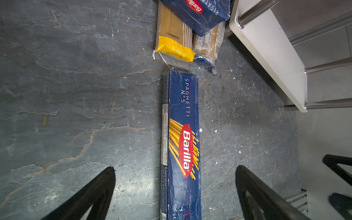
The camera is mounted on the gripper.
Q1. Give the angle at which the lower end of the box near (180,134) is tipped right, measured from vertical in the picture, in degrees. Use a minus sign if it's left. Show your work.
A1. Ends: lower (182,219); upper (178,67)
Result: 2

